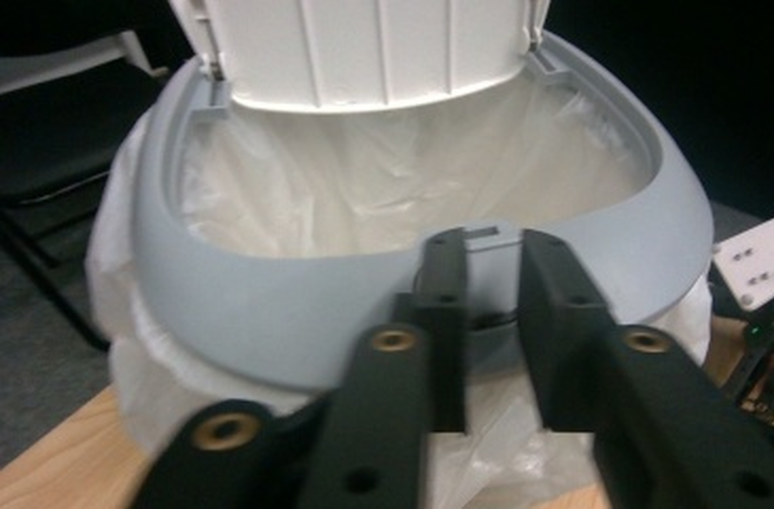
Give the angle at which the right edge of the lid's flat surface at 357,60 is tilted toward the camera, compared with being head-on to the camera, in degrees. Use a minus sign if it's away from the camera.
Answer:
-7
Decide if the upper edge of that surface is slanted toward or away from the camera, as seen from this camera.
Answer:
Toward.
